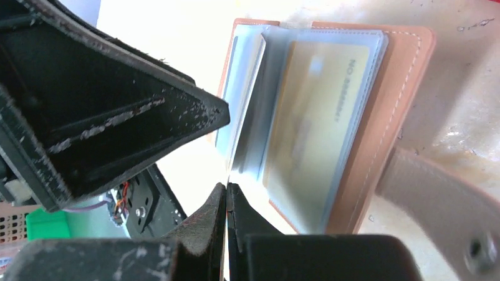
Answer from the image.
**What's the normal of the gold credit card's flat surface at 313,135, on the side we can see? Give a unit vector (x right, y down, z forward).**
[-0.79, -0.02, -0.62]

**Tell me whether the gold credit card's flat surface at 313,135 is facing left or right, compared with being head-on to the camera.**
Left

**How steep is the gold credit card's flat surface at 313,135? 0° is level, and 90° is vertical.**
8°

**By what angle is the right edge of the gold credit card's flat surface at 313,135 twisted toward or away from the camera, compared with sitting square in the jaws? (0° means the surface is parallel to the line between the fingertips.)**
56° toward the camera

